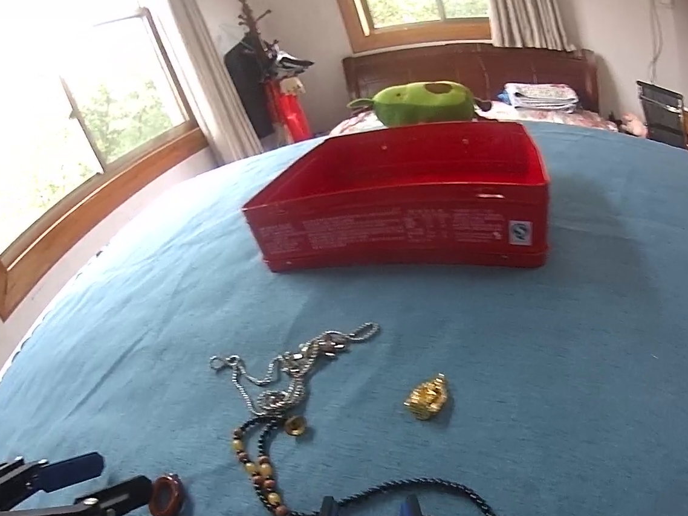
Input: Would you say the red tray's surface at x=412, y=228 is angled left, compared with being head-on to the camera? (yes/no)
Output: Yes.
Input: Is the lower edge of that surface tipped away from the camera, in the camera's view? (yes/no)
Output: Yes.
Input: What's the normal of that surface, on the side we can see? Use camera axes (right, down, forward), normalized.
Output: (-0.31, 0.52, -0.79)
